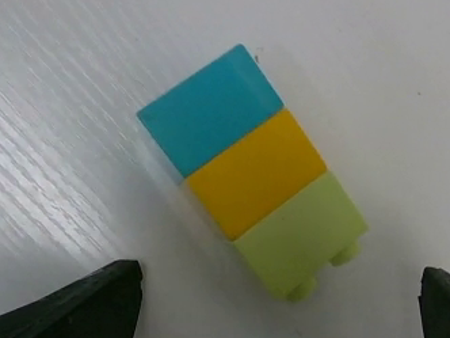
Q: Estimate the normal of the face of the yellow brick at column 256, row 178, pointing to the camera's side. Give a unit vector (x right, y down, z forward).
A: x=0.15, y=-0.06, z=-0.99
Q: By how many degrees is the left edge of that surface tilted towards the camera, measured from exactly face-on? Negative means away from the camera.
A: 12
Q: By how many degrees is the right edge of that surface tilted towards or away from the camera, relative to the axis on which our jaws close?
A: 17 degrees away.
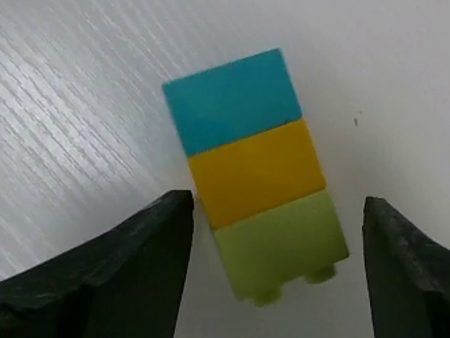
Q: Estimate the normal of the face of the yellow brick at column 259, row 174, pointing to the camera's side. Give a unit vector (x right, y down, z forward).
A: x=0.05, y=-0.02, z=-1.00
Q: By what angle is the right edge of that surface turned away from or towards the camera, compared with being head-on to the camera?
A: 7 degrees away.
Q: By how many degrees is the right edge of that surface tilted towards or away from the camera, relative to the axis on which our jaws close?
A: 11 degrees away.
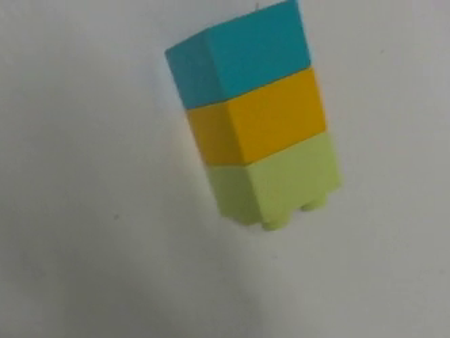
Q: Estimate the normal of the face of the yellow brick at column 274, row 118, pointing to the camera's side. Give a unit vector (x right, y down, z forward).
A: x=0.42, y=0.05, z=-0.91
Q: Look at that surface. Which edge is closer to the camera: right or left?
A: Left.
